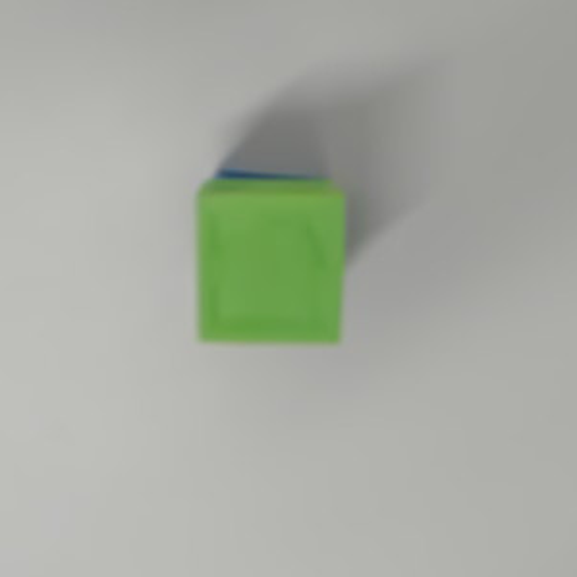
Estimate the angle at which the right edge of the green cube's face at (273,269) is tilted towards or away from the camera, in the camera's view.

Away by 3°.

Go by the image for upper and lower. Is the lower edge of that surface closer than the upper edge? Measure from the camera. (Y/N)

N

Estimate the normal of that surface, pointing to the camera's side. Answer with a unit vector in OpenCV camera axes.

[0.07, 0.18, -0.98]

